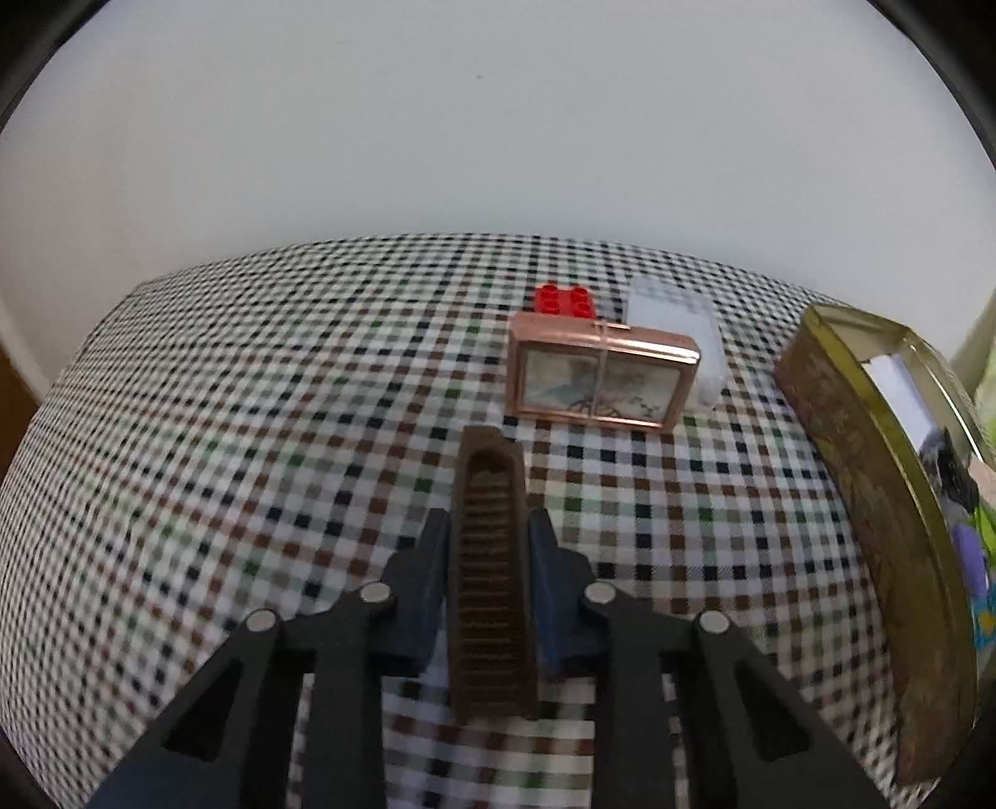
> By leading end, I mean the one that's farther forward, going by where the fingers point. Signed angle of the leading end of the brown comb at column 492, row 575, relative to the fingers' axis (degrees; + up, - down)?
38
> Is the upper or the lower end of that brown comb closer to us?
lower
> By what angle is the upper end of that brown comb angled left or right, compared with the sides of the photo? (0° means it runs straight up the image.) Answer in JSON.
{"direction": "left", "degrees": 1}
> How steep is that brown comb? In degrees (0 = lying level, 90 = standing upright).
3 degrees
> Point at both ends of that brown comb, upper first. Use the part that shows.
column 488, row 426 and column 495, row 722
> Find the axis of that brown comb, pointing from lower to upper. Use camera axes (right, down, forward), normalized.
x=-0.03, y=-0.78, z=0.63
